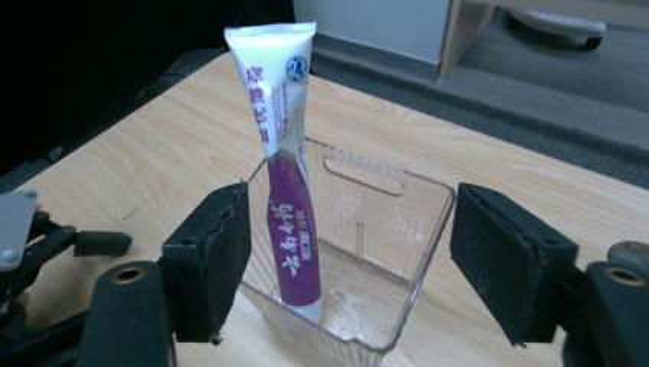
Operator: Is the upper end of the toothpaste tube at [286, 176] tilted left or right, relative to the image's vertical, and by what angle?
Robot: Left by 7 degrees.
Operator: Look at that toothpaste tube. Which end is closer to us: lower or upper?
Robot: Upper.
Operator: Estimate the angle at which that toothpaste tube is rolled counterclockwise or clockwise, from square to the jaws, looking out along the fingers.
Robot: Counterclockwise by 4 degrees.
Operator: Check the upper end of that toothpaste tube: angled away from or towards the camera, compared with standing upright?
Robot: Away.
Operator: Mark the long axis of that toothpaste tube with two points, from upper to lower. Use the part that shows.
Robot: [269, 25] and [304, 324]
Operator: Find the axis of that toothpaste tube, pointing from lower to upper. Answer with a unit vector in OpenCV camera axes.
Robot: x=-0.06, y=-0.92, z=-0.39
